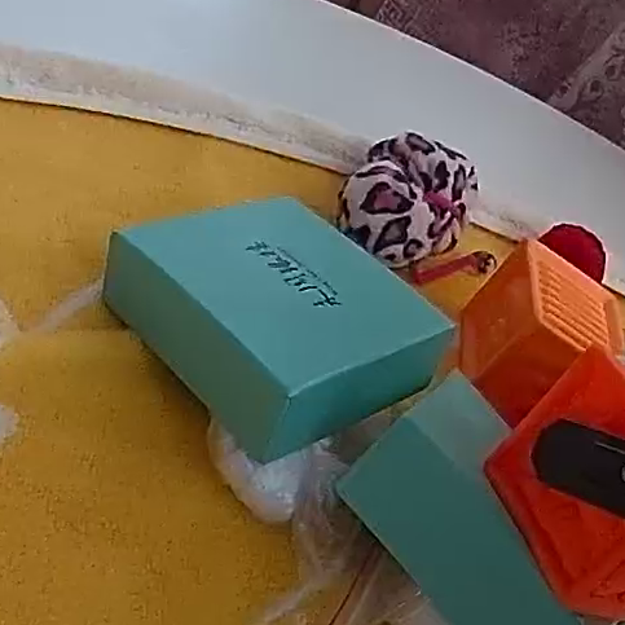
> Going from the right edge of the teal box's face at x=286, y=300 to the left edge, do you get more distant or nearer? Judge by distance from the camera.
Nearer
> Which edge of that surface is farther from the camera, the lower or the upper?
Upper
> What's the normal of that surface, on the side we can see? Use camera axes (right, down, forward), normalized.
(0.31, -0.75, -0.58)
